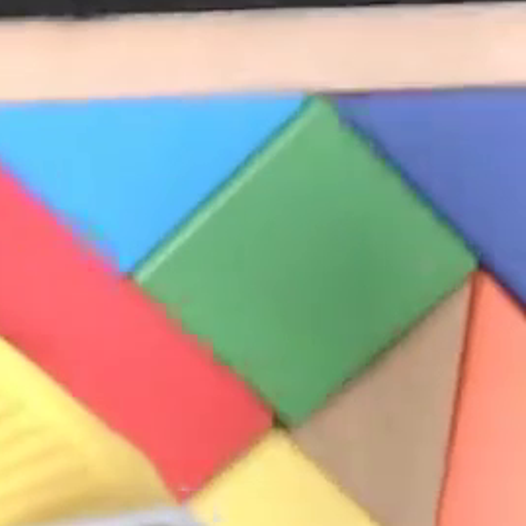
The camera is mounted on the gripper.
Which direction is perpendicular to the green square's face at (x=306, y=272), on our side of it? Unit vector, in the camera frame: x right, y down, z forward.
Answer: x=0.39, y=0.38, z=-0.84
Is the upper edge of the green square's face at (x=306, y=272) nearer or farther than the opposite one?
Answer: nearer
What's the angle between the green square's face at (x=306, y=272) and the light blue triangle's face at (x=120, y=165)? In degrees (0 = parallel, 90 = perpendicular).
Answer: 2 degrees
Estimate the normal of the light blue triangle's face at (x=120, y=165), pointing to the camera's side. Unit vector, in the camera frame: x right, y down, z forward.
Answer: x=0.37, y=0.35, z=-0.86
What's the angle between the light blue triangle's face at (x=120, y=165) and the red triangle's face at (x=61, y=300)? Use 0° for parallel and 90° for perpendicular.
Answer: 1 degree
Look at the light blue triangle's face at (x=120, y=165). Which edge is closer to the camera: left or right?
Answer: left
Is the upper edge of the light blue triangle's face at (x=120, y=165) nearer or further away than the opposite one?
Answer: nearer
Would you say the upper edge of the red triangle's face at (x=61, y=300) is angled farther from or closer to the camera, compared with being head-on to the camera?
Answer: closer
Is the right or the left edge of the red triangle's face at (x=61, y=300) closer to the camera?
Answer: left
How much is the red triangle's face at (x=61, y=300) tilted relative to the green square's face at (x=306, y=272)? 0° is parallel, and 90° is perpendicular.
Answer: 3 degrees
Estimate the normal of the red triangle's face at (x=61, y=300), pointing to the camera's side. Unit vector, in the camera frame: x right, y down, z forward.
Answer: x=0.38, y=0.33, z=-0.86
